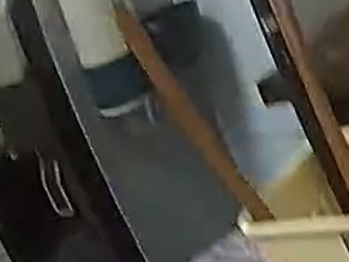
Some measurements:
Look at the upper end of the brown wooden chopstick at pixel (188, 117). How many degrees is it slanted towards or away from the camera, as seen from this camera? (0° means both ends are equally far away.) 8° towards
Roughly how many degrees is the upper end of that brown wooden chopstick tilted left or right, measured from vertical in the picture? 35° left
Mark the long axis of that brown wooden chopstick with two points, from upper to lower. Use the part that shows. (115, 6) and (266, 223)
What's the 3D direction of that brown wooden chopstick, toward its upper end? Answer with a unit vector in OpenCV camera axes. x=-0.60, y=-0.79, z=-0.13
